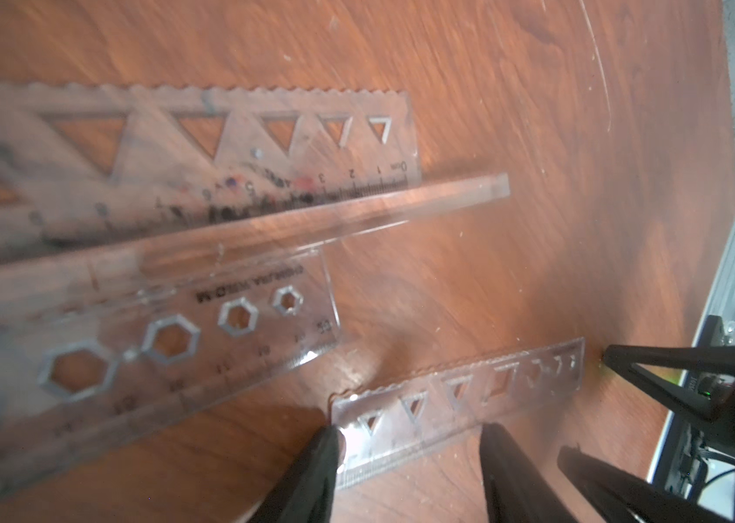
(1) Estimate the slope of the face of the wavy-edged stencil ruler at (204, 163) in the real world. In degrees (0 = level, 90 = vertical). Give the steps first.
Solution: Normal (right, down, forward): x=0.39, y=0.08, z=-0.92
Up: x=0.40, y=0.08, z=-0.92
Result: 0 degrees
